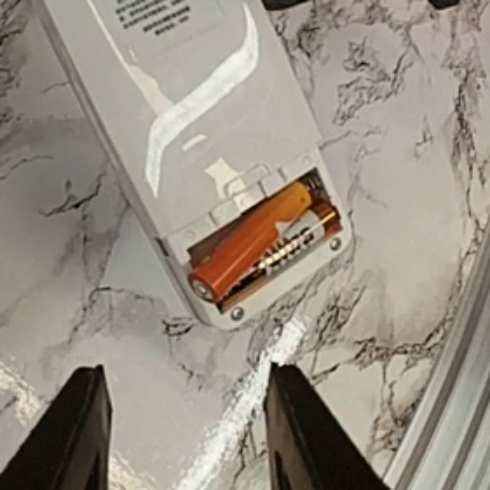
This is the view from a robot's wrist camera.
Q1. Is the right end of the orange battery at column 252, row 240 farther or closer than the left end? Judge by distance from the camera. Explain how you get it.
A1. Ends: right column 306, row 186; left column 197, row 293
Axis, left to right (right, down, forward): (0.68, -0.66, 0.33)
Result: Farther

